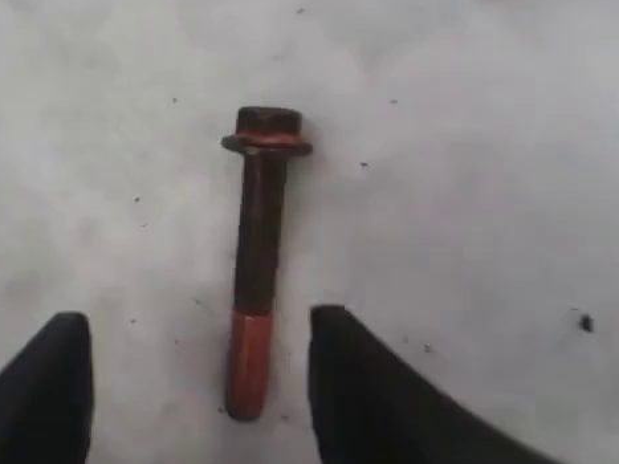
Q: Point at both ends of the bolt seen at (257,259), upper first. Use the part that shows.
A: (270,107) and (244,422)
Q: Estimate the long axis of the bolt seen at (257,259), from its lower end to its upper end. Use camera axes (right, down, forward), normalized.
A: [0.10, -0.97, -0.23]
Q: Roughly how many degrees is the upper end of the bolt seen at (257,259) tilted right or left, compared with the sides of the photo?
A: 5° right
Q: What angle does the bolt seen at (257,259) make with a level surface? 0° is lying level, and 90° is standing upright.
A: 5°
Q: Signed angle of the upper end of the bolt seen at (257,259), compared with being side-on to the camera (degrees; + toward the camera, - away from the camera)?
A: 17
